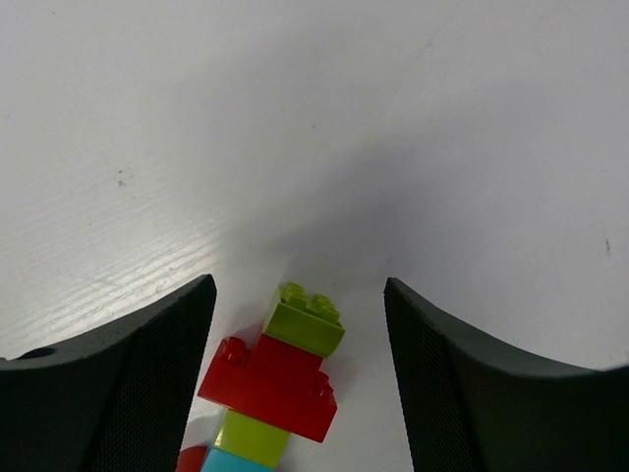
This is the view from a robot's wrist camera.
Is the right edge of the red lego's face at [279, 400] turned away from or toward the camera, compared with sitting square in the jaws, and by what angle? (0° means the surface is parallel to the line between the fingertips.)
8° away.
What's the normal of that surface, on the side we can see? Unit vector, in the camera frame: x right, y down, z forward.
x=0.13, y=0.00, z=-0.99
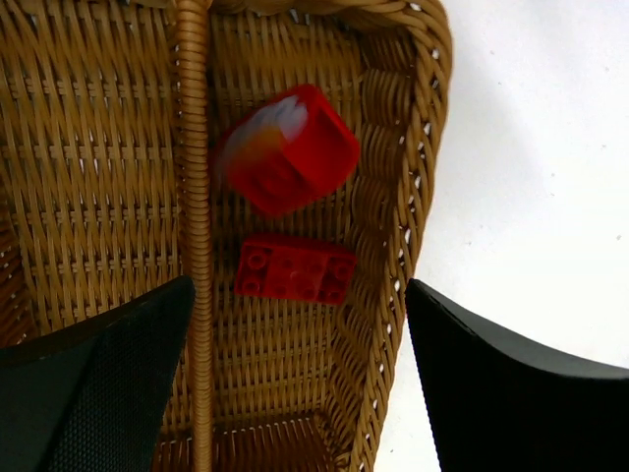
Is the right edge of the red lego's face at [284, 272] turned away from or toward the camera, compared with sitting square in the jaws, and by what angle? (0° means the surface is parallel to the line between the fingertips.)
10° away.
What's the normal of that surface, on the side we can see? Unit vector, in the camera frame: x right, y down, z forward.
x=0.17, y=0.35, z=-0.92
